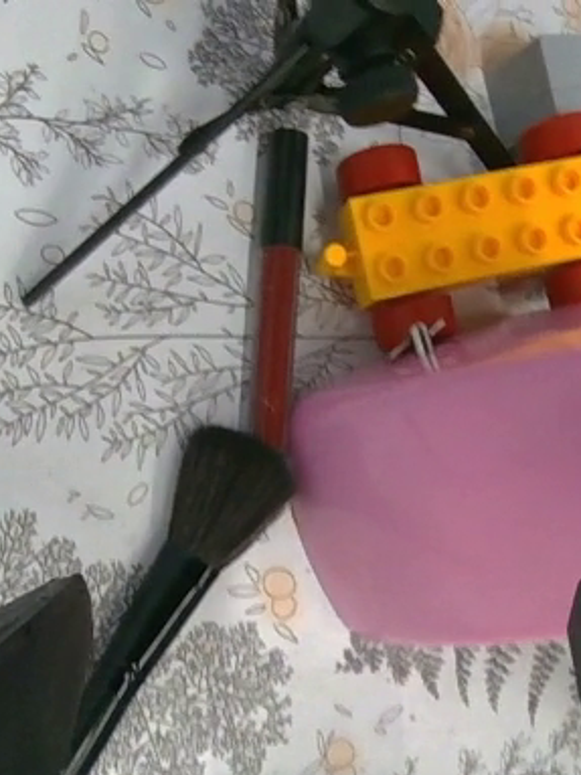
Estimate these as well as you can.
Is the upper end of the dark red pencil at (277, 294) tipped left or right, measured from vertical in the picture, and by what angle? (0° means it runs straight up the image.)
3° right
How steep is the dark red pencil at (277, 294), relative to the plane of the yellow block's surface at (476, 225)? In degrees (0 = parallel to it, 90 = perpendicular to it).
6°
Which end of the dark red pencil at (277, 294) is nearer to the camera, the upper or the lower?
lower
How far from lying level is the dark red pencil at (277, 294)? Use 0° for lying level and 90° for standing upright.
0°
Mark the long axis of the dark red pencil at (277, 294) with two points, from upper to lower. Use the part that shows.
(286, 129) and (270, 447)
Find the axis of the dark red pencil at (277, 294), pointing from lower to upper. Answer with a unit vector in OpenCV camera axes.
[0.05, -0.98, 0.18]
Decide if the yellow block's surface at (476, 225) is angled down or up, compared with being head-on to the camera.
up
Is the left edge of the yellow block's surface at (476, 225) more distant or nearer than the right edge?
nearer
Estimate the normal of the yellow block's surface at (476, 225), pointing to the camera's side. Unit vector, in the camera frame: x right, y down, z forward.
[0.12, -0.07, -0.99]
